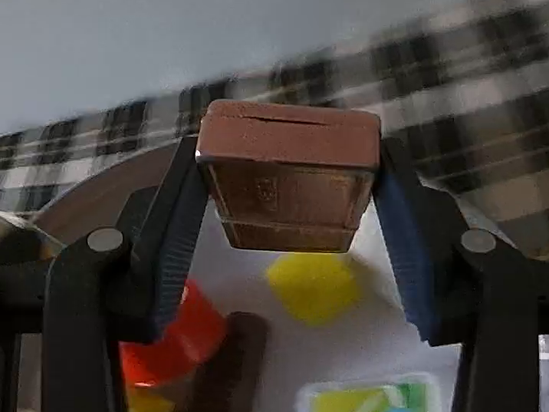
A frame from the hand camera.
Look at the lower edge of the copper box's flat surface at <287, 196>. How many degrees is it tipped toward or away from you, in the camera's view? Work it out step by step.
Normal (right, down, forward): x=-0.08, y=0.90, z=-0.43
Result: 63° away from me
